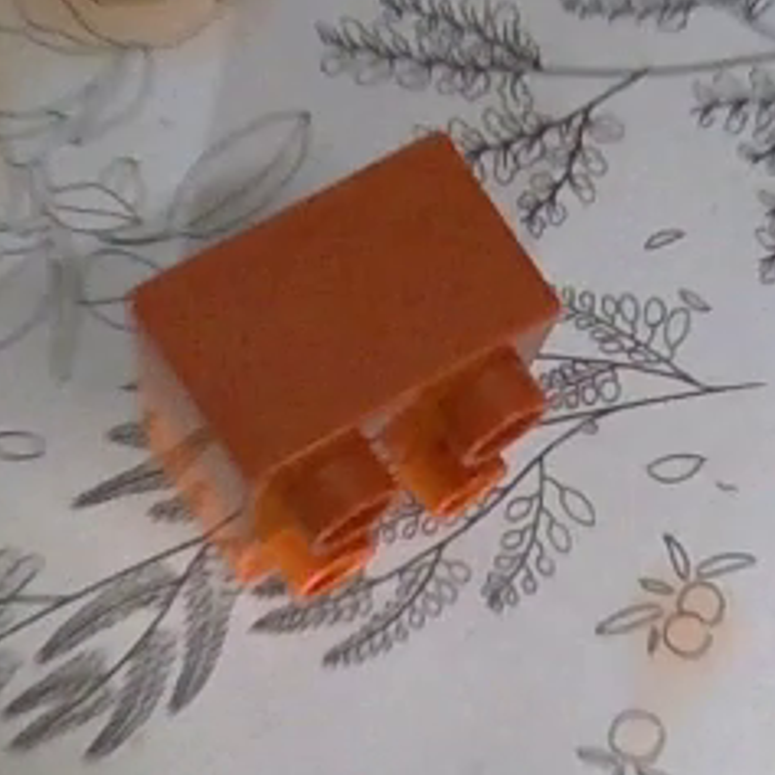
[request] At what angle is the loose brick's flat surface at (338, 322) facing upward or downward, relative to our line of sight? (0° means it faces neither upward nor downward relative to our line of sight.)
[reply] 27° up
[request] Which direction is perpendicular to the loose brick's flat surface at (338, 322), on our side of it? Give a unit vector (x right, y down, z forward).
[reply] (0.14, -0.40, -0.91)
